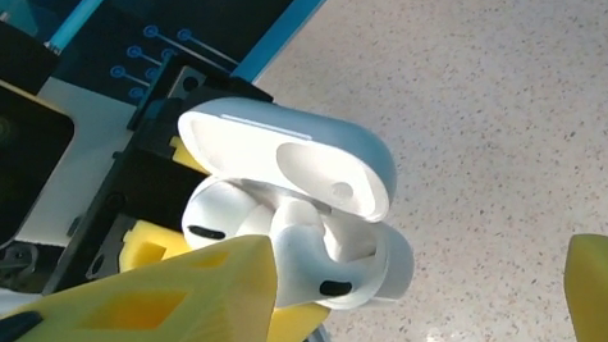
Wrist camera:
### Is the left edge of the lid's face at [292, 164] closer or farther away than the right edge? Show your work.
Normal (right, down, forward): [-0.54, 0.59, -0.60]
Result: Farther away

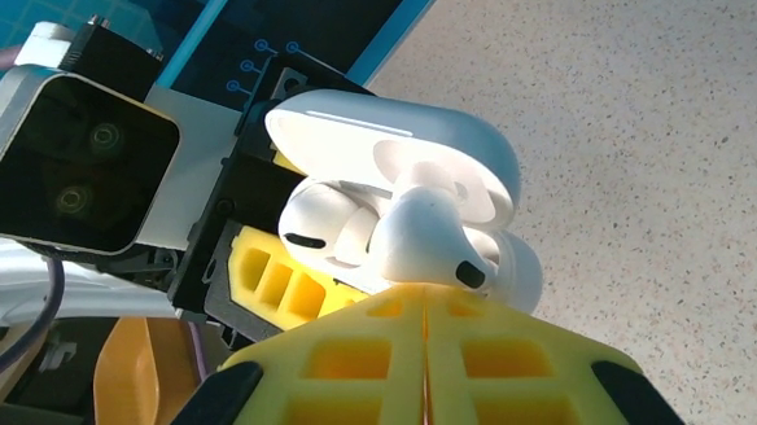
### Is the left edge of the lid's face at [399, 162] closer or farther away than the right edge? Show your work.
Normal (right, down, forward): [-0.48, 0.76, -0.44]
Result: Farther away

